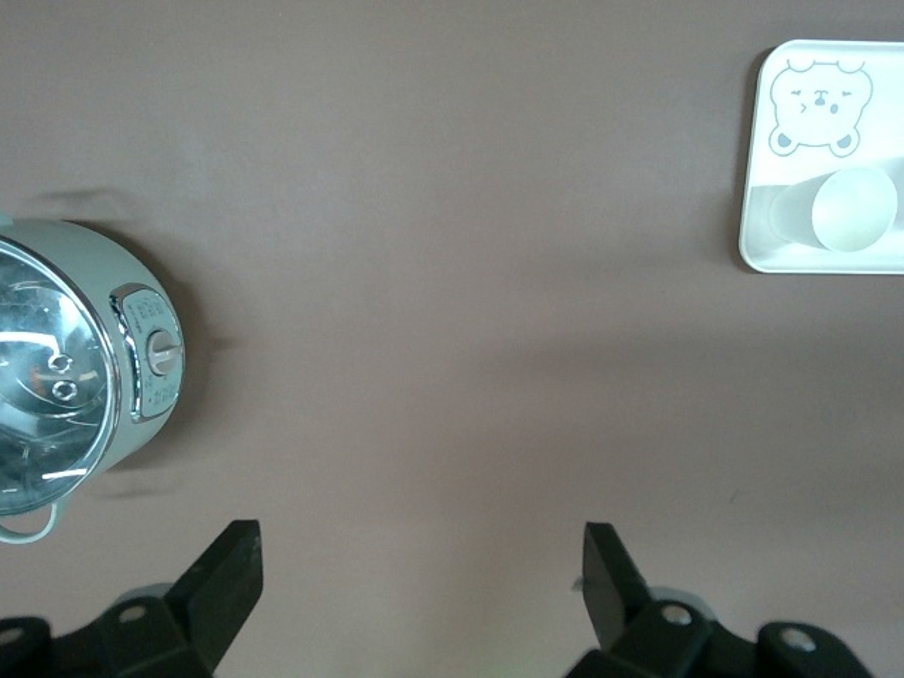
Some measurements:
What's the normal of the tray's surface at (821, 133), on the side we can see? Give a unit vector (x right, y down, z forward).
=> x=0.04, y=0.19, z=-0.98
